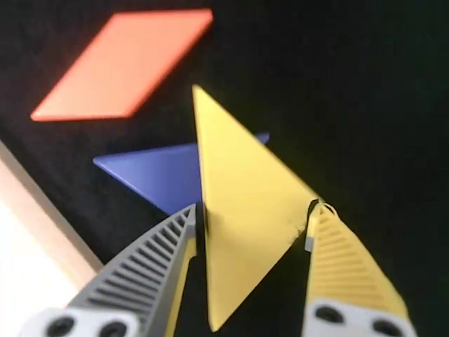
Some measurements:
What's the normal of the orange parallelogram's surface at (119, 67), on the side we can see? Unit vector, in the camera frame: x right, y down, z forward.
(0.11, 0.13, -0.99)

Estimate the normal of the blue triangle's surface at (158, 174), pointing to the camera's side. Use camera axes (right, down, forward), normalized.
(0.12, 0.11, -0.99)

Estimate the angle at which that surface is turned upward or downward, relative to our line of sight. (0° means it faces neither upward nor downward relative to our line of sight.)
Down by 7 deg

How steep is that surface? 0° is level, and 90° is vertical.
2 deg

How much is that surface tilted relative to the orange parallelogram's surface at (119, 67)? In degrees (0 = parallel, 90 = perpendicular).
1 deg

